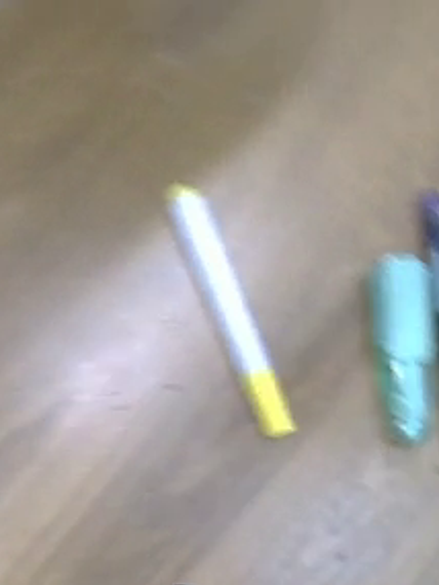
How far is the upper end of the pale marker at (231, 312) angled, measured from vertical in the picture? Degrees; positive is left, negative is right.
22
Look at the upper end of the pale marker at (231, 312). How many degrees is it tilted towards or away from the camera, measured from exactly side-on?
11° away.
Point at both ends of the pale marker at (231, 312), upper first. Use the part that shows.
(178, 184) and (281, 437)
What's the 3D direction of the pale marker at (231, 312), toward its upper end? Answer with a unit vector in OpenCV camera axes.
(-0.39, -0.90, 0.21)
